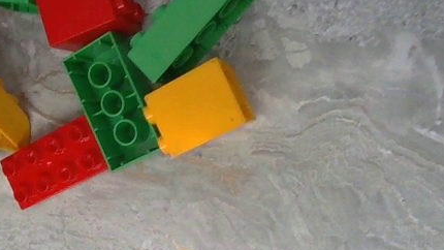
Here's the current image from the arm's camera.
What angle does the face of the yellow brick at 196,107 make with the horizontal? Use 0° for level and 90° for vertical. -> 1 degree.
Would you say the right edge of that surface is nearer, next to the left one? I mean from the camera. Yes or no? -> Yes.
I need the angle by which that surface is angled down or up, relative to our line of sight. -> 0 degrees.
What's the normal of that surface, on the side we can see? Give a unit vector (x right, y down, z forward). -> [-0.19, 0.04, -0.98]
